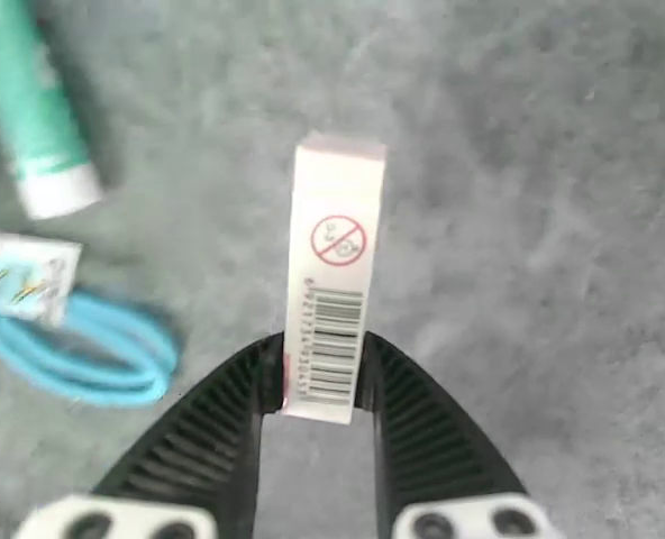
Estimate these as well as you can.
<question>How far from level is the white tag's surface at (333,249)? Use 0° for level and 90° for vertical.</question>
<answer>6 deg</answer>
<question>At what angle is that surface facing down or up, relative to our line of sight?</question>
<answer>down by 29 deg</answer>
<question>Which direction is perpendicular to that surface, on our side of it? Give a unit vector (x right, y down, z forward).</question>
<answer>x=-0.04, y=0.51, z=-0.86</answer>
